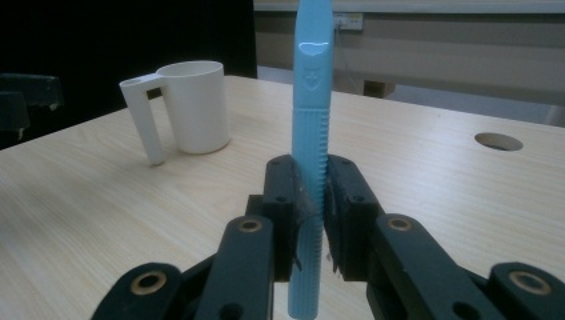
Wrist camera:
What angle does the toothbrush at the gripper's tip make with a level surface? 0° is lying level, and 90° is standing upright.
73 degrees.
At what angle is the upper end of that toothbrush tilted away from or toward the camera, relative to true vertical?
17 degrees away from the camera.
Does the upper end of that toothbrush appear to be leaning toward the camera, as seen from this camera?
Yes.
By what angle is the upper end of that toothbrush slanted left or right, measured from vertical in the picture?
1 degree right.
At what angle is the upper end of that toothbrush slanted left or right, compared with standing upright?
1 degree right.
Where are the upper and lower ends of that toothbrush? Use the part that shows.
315,0 and 308,319
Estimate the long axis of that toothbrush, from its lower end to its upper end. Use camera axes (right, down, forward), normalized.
[-0.01, -0.96, -0.27]
